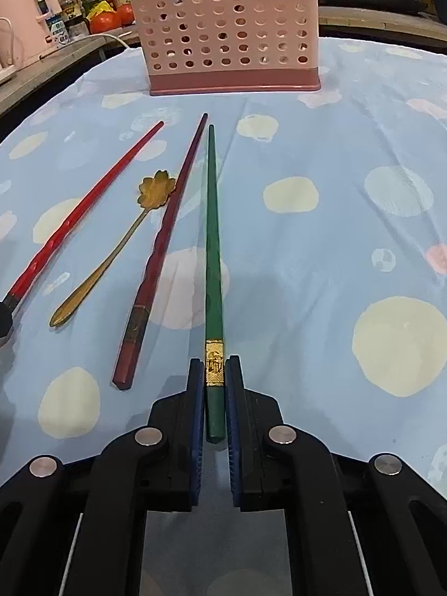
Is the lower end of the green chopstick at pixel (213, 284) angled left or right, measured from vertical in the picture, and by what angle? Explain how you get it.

Ends: lower (216, 443); upper (210, 125)
Result: 1° right.

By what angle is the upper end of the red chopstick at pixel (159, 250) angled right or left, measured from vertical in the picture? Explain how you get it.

Ends: upper (206, 113); lower (119, 389)
Result: 17° right.

